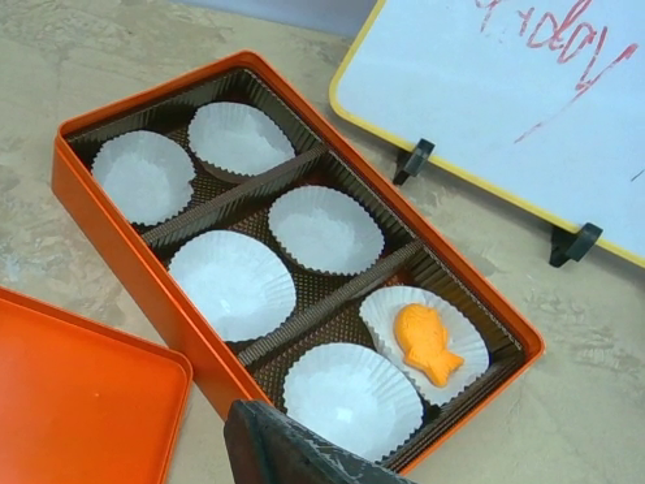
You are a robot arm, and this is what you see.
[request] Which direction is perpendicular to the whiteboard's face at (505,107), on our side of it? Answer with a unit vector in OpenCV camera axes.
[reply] (0.02, 0.20, -0.98)
